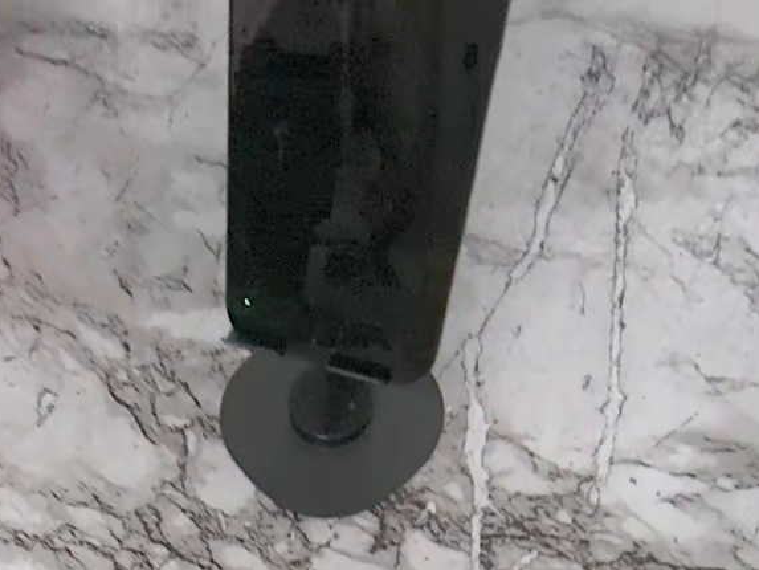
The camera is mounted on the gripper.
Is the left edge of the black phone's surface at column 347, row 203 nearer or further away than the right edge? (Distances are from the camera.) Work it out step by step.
Normal (right, down, forward): (-0.27, 0.41, -0.87)
Result: further away
